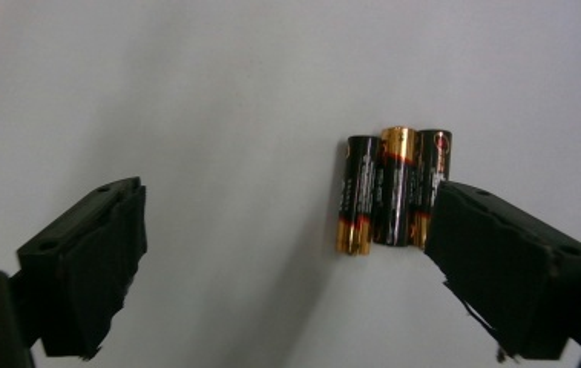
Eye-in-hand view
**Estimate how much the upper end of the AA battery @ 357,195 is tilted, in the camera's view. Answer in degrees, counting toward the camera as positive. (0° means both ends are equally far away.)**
2

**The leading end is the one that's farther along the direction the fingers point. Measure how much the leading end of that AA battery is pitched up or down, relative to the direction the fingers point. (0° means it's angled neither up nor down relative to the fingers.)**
73° up

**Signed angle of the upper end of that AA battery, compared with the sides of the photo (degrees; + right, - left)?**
4

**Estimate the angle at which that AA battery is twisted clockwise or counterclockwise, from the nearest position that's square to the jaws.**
4° clockwise

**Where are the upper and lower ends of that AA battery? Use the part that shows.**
361,136 and 353,255

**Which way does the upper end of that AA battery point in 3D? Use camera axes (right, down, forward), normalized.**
x=0.06, y=-1.00, z=-0.01

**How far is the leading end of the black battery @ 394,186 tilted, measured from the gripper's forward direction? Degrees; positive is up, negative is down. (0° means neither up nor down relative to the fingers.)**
72

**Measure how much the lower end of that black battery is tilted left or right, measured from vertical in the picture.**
5° left

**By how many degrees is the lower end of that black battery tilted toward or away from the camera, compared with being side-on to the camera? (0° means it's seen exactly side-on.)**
2° toward

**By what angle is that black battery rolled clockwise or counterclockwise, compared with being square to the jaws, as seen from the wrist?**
5° clockwise

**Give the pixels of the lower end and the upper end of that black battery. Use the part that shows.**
389,245 and 399,126

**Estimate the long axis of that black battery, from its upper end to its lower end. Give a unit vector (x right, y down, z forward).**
x=-0.09, y=1.00, z=-0.02

